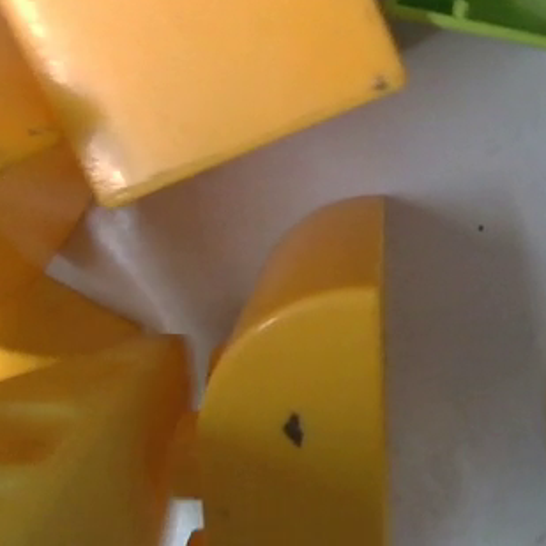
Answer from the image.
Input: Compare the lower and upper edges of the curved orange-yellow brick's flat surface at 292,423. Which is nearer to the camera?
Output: upper
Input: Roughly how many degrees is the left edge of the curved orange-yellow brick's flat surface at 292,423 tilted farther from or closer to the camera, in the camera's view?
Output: 7 deg farther
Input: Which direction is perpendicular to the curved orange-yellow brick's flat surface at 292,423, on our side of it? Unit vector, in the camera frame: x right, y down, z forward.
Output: x=-0.14, y=0.38, z=-0.92
